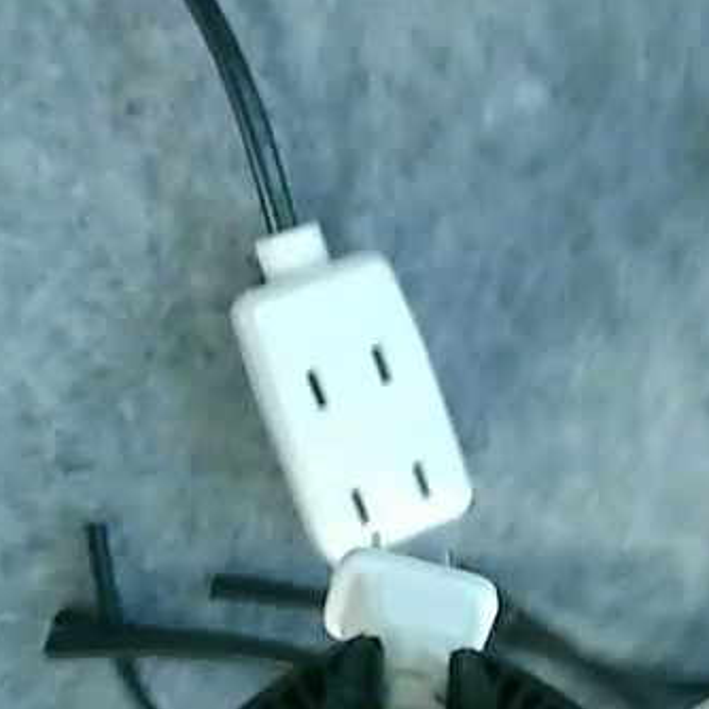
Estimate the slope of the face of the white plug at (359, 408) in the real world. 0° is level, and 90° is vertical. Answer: 2°
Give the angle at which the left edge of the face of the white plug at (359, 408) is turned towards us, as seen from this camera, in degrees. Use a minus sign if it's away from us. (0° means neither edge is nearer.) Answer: 8
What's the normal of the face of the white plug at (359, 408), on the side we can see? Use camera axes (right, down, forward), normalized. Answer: [0.13, 0.01, -0.99]
